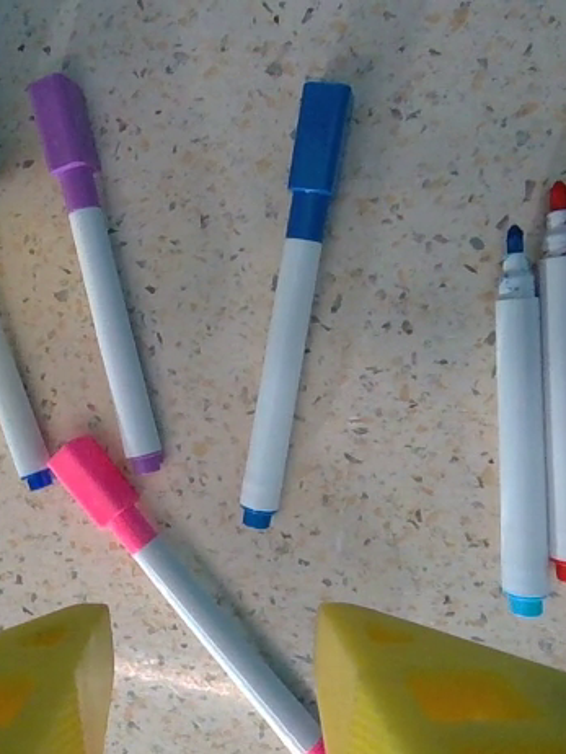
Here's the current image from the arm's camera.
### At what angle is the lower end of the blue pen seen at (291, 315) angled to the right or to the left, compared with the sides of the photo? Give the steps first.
Ends: lower (254, 528); upper (331, 82)
Result: to the left by 10°

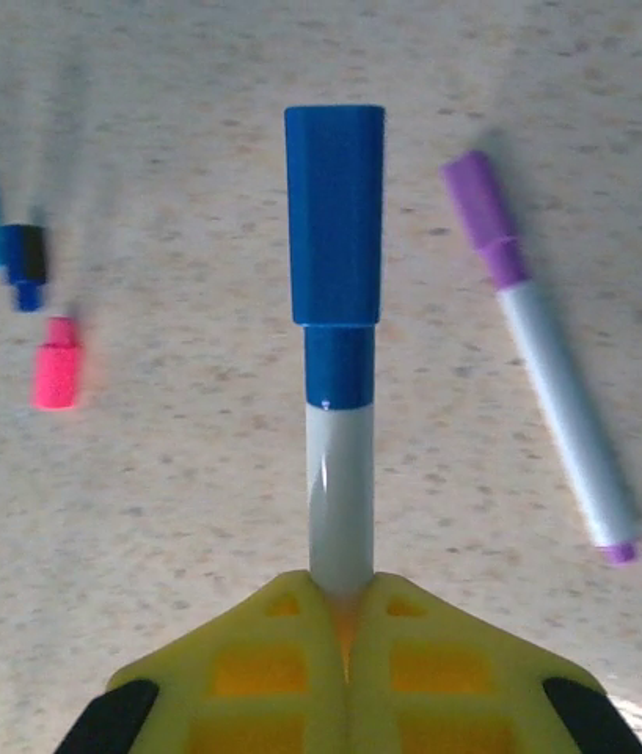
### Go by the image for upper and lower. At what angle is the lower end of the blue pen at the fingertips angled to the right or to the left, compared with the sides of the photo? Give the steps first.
Ends: lower (346, 597); upper (331, 106)
Result: to the right by 2°

